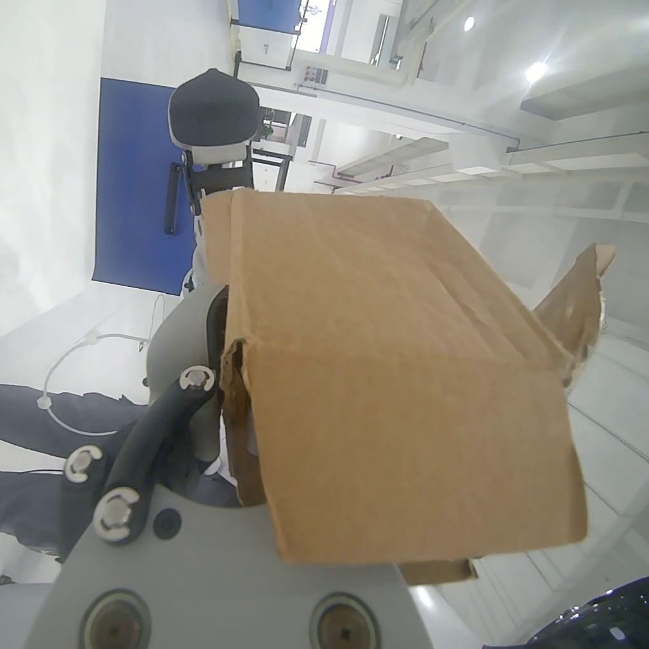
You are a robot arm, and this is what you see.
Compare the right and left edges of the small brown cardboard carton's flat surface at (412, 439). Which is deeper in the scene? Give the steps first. Normal (right, down, forward): x=0.29, y=-0.42, z=-0.86
Result: right
